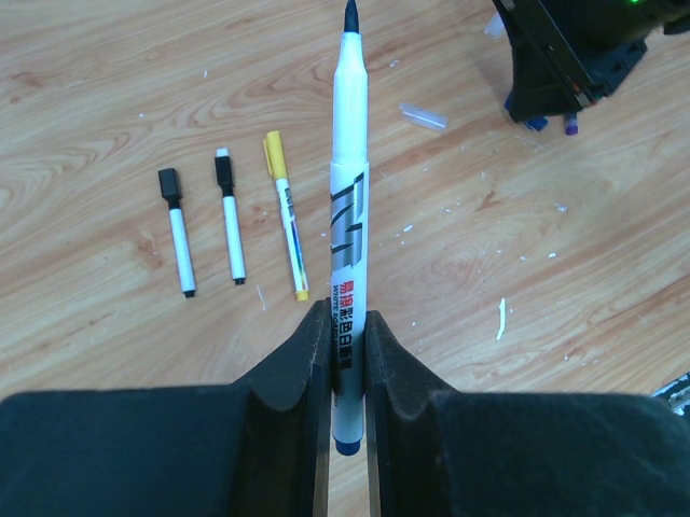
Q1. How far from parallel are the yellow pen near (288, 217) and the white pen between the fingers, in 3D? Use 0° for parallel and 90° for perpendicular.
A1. 32 degrees

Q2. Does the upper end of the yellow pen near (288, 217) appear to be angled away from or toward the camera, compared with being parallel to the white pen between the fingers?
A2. away

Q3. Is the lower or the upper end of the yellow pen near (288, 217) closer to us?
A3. lower

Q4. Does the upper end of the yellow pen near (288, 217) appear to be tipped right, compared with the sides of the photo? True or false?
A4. false

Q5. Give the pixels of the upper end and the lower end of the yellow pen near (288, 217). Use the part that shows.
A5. (270, 131) and (305, 300)

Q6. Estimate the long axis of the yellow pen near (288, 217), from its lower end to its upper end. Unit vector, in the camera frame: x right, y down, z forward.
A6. x=-0.21, y=-0.96, z=0.17

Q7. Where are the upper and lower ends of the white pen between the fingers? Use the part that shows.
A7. (351, 0) and (347, 455)

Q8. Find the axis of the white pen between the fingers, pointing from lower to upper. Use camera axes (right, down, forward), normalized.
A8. x=0.00, y=-0.94, z=-0.35

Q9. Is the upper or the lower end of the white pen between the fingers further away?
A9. lower

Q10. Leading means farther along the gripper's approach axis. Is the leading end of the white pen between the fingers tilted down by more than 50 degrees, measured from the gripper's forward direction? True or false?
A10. false

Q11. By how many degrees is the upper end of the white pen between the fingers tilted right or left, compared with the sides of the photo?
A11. 0 degrees

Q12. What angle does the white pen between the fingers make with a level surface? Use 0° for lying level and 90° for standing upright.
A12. 30 degrees

